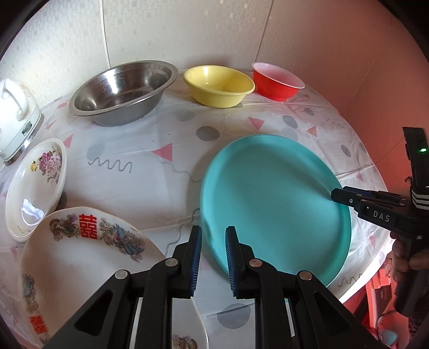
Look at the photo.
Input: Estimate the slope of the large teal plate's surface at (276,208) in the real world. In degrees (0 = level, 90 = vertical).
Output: 1°
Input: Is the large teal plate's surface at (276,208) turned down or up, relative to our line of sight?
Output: up
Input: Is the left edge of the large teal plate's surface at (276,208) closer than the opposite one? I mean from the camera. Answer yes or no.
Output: yes
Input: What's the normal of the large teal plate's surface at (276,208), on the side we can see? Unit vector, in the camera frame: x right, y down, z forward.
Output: [0.14, -0.51, -0.85]
